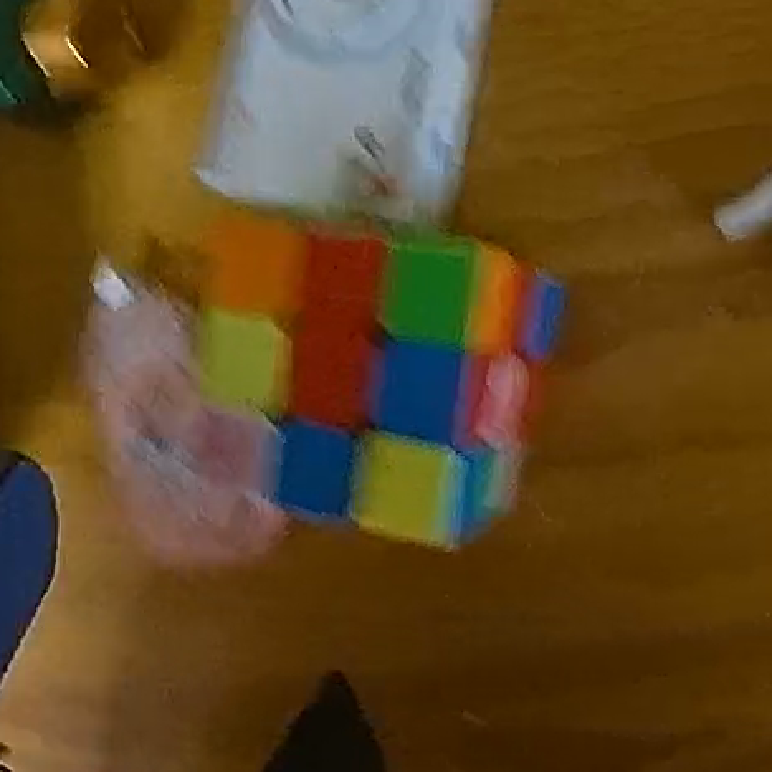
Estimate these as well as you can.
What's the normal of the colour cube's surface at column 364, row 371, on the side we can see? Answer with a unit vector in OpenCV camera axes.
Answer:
[-0.35, 0.07, -0.93]
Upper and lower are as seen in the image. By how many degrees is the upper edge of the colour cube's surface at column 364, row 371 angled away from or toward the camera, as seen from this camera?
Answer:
3° toward.
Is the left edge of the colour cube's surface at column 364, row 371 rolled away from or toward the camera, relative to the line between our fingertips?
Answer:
Away.
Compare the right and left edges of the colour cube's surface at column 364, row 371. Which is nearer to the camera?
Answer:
Right.
